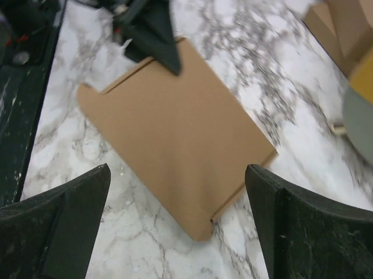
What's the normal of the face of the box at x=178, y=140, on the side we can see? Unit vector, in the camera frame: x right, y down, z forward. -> [0.27, -0.14, -0.95]
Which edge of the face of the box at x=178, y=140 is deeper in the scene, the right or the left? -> Right.
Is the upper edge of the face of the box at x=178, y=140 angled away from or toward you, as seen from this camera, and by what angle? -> 8° away.
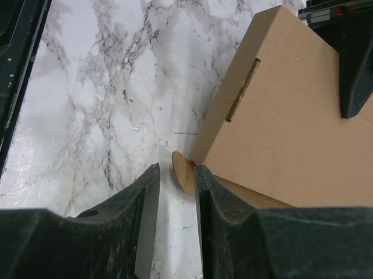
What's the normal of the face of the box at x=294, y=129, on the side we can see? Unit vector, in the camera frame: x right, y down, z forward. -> [0.30, 0.20, -0.93]
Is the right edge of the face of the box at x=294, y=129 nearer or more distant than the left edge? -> More distant.
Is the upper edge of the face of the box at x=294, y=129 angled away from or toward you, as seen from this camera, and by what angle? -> 13° toward.
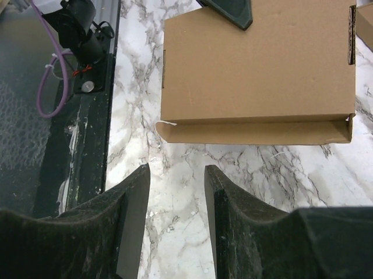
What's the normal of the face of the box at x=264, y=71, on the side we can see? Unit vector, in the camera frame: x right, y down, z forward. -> [-0.53, -0.05, -0.85]
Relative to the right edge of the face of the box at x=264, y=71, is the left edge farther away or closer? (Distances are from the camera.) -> Farther away.
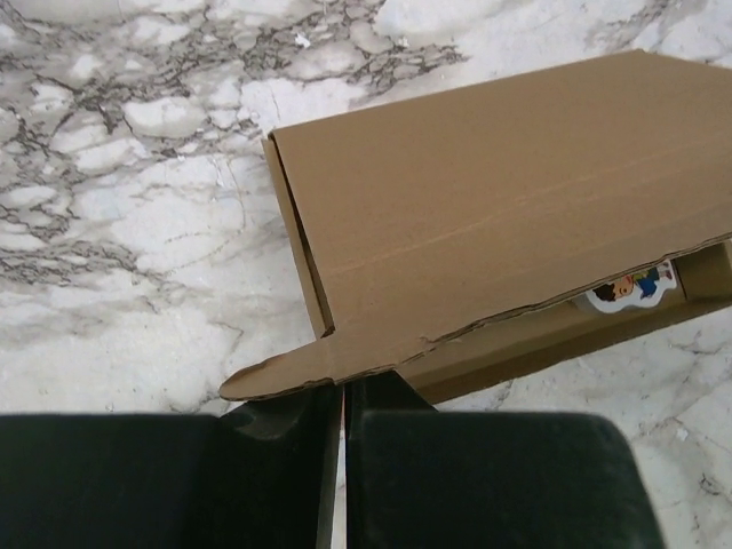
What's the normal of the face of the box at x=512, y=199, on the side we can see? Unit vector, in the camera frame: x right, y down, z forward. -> [-0.14, -0.71, -0.68]
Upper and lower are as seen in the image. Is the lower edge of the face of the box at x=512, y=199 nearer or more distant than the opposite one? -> Nearer.
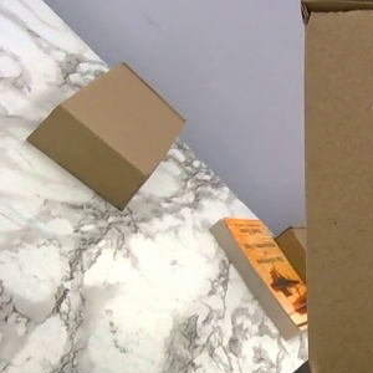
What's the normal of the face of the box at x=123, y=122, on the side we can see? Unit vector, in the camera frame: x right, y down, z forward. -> [0.64, -0.63, -0.44]
